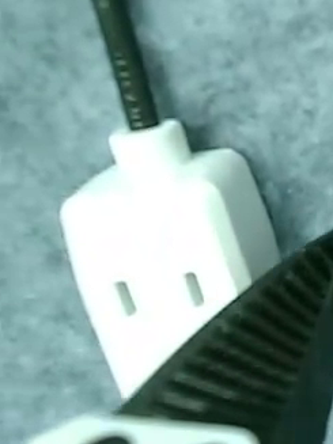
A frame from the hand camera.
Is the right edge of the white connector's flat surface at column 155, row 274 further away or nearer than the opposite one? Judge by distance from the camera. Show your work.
Normal (right, down, forward): x=-0.41, y=0.45, z=-0.79
Result: nearer
